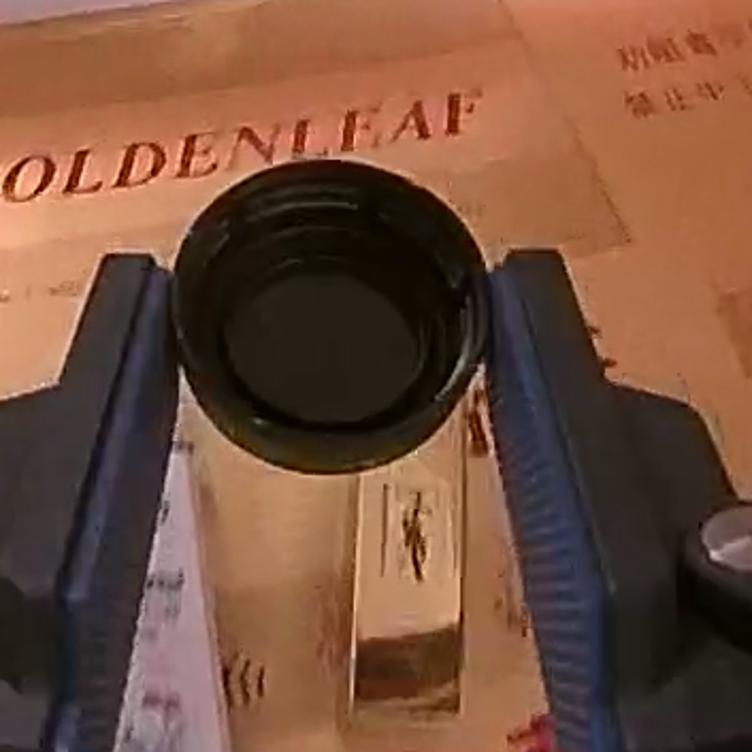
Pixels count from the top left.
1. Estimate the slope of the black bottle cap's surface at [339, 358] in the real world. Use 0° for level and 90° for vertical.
30°.
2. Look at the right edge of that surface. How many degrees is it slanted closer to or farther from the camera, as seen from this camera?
5° farther.
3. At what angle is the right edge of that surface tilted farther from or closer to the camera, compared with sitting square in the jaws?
4° farther.
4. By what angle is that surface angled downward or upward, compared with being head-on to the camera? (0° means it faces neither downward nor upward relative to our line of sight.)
2° down.
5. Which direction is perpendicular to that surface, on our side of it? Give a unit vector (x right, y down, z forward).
(0.12, 0.04, -0.99)
